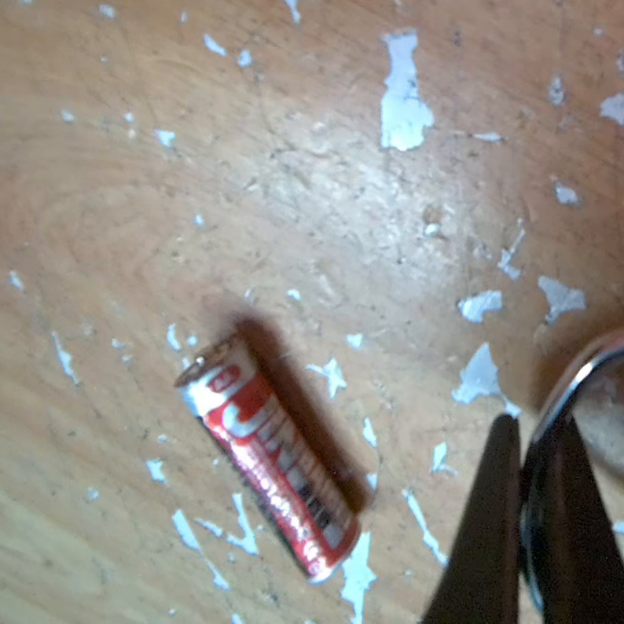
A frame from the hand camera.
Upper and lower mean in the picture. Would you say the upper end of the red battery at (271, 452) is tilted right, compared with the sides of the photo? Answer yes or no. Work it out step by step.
Ends: upper (203, 348); lower (342, 560)
Result: no
